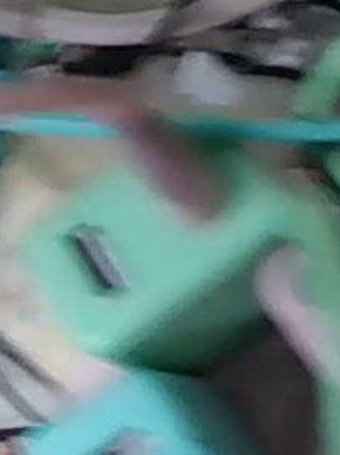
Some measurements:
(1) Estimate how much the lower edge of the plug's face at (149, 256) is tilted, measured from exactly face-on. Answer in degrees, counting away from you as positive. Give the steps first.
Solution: Normal (right, down, forward): [-0.32, -0.21, -0.93]
Result: -11
